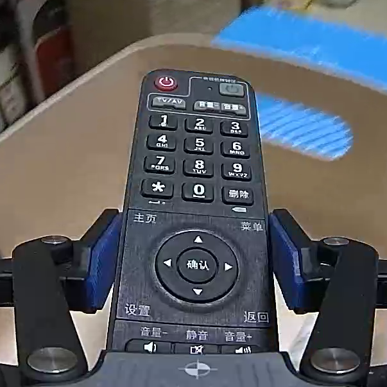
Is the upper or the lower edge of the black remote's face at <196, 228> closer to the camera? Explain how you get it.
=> Normal (right, down, forward): (0.04, -0.57, -0.82)
Result: lower
